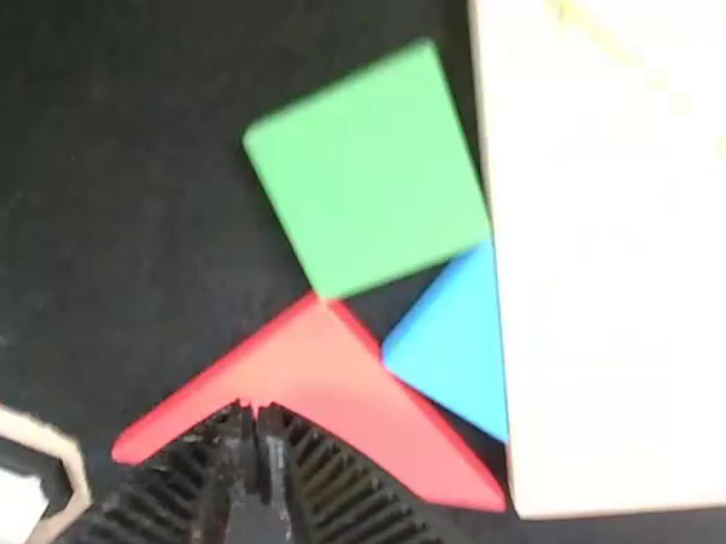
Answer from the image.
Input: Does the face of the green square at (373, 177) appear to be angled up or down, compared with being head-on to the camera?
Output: down
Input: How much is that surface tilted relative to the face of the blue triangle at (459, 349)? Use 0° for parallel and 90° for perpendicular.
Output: 1°
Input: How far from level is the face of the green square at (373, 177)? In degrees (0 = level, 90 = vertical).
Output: 2°
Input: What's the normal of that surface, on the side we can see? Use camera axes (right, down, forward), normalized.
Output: x=0.01, y=0.39, z=-0.92
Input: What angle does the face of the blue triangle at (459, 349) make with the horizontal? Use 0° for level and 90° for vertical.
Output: 2°
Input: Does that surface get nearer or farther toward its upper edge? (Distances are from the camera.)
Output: nearer
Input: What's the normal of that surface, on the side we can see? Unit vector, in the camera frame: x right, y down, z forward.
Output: x=0.03, y=0.39, z=-0.92
